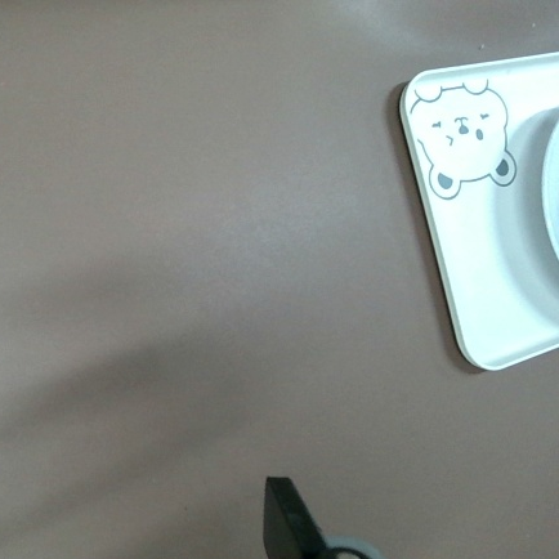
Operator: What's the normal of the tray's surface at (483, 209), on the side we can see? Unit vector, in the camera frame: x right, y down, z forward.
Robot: [0.51, -0.12, -0.85]
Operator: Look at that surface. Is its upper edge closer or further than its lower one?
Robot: Further
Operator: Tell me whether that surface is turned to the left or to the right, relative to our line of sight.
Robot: Right
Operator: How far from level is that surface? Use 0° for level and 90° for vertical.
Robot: 1°
